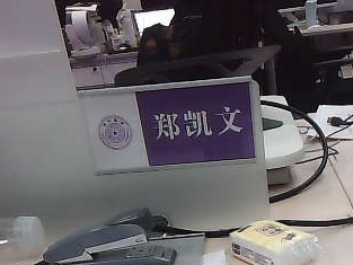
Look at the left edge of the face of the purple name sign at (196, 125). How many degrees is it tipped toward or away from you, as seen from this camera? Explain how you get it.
Normal (right, down, forward): [-0.13, 0.25, -0.96]
Result: Away by 6°.
